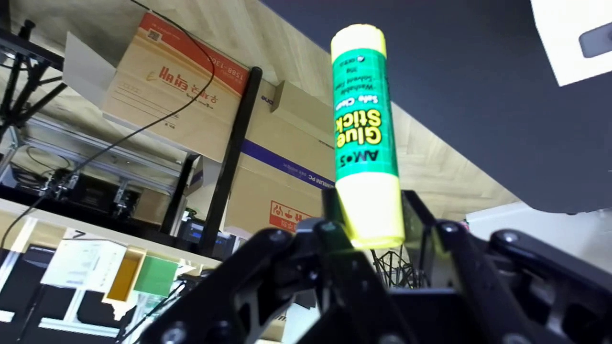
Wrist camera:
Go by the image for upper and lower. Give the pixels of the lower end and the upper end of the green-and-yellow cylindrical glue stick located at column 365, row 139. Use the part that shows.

column 376, row 248 and column 352, row 25

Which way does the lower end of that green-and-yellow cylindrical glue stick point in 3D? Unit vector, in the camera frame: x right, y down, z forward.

x=0.04, y=0.93, z=-0.35

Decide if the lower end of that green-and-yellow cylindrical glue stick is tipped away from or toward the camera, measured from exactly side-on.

toward

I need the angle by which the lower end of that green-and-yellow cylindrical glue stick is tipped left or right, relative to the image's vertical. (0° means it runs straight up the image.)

6° right

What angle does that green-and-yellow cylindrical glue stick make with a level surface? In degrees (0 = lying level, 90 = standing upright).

77°

